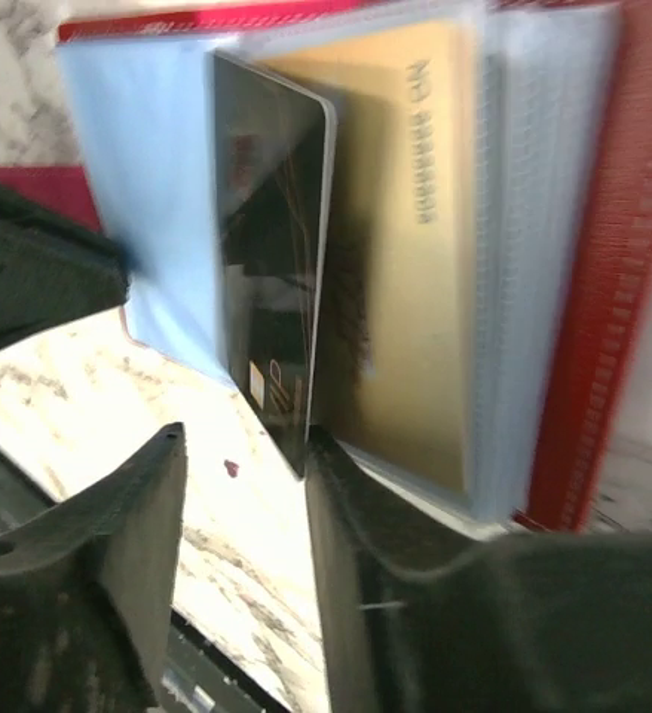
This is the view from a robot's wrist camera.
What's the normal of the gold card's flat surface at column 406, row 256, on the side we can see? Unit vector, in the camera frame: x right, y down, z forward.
(-0.66, 0.38, -0.64)

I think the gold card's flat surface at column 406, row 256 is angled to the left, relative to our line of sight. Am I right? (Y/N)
Y

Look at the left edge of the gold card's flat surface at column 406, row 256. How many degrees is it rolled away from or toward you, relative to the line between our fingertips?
46 degrees away

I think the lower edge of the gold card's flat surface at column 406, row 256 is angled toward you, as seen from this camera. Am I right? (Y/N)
N

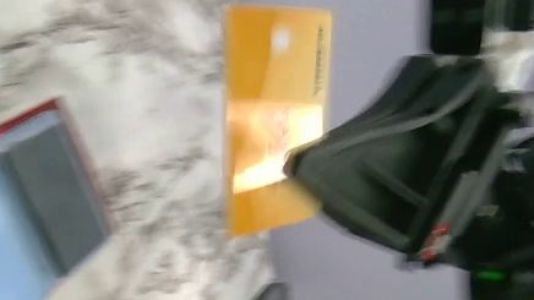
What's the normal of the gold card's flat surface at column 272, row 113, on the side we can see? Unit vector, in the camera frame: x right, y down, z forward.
(0.64, 0.14, -0.76)

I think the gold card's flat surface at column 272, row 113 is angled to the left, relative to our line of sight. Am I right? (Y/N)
N

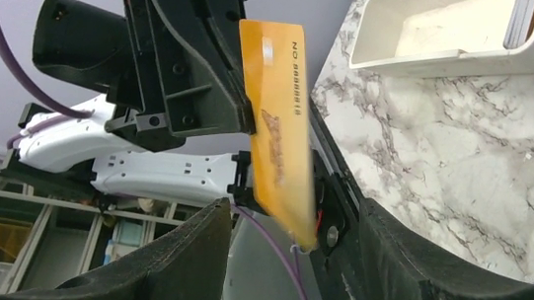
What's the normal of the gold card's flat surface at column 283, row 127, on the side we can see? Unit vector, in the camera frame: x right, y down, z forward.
(-0.90, 0.20, -0.39)

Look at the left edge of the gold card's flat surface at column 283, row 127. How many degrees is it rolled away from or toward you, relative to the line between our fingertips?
59 degrees away

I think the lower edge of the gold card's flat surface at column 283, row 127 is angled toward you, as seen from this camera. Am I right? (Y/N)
N

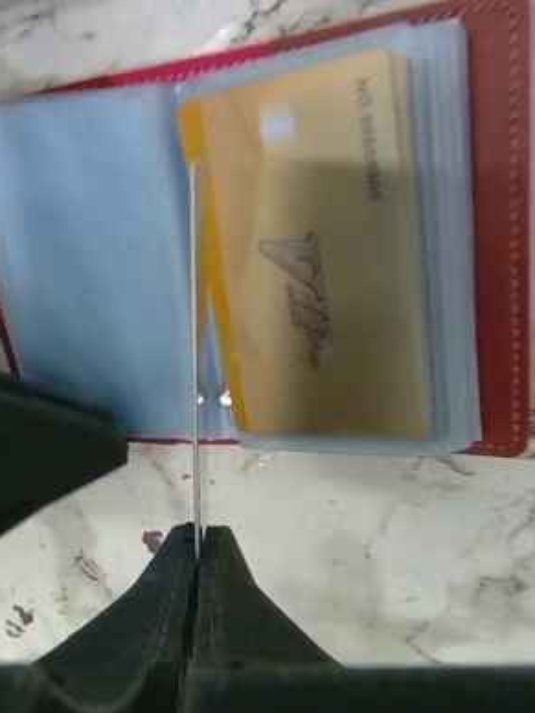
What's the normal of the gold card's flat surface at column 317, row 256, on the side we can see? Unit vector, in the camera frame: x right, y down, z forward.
(-0.44, 0.26, -0.86)

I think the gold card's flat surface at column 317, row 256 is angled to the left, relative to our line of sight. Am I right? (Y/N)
Y

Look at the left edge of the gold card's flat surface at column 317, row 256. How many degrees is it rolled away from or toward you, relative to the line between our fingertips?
29 degrees away

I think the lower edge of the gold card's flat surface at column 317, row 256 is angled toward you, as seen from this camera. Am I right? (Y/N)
N

